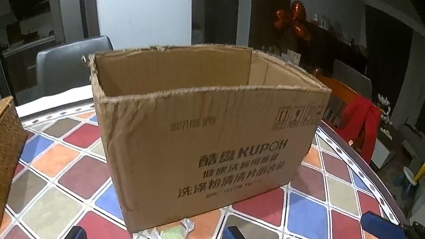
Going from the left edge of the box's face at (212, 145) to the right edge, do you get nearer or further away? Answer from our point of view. Further away
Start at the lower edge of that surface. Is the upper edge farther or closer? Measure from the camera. Closer
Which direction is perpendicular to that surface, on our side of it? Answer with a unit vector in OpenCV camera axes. x=0.47, y=0.50, z=-0.73
